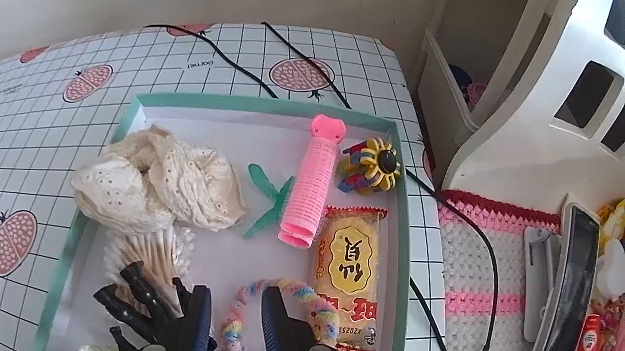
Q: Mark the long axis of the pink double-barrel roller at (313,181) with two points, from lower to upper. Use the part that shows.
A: (292,245) and (331,117)
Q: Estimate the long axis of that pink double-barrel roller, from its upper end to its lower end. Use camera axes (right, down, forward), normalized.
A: x=-0.22, y=0.69, z=-0.69
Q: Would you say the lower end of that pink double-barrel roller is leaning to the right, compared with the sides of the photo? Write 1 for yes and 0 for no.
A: 0
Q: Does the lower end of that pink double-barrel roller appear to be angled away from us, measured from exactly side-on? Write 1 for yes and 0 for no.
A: 0
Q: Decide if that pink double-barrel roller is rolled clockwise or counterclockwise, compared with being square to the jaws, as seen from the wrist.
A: CW
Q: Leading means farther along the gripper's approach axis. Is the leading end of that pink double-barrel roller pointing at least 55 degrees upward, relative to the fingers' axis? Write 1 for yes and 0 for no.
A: 0
